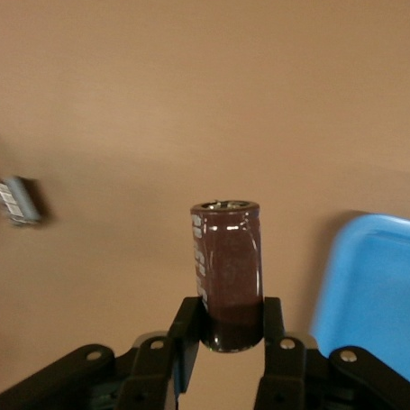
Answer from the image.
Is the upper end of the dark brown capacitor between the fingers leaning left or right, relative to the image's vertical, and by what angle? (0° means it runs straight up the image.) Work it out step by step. Ends: upper column 222, row 200; lower column 235, row 351
Result: Left by 5 degrees.
